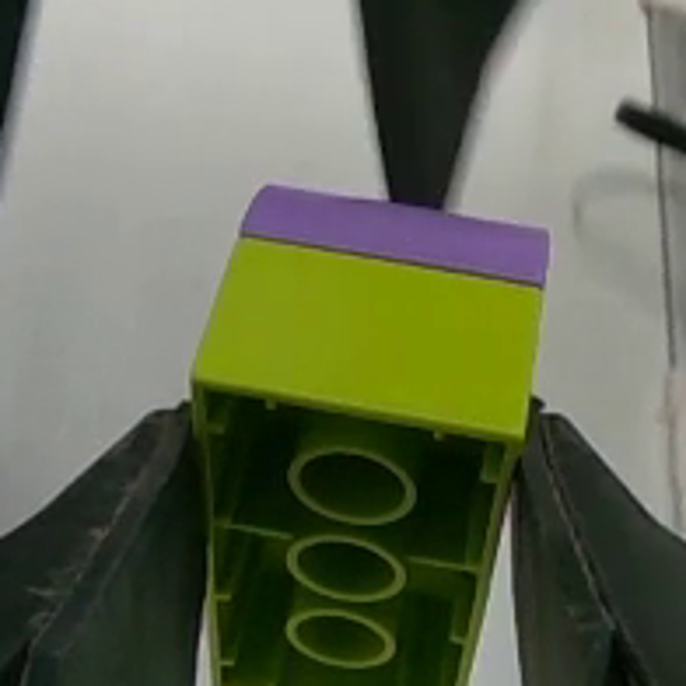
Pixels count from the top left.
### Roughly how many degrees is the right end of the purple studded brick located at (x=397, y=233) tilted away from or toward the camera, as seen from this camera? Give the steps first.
Ends: right (x=549, y=259); left (x=246, y=208)
Axis, left to right (right, down, forward): (0.98, 0.17, -0.13)
Result: 6 deg toward

